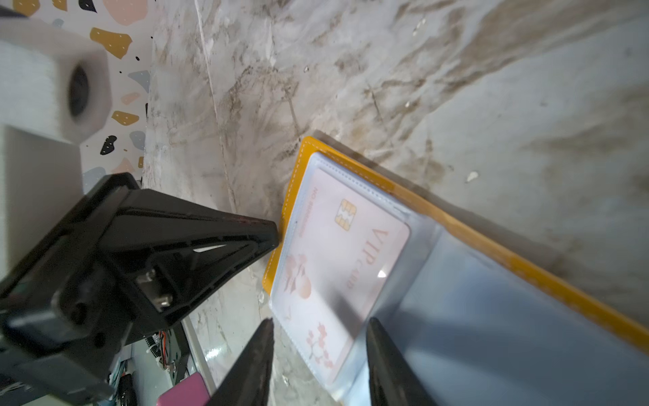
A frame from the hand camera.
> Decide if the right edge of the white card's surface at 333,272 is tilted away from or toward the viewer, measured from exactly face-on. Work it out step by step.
Normal (right, down, forward): x=-0.68, y=0.02, z=-0.73
Result: Toward
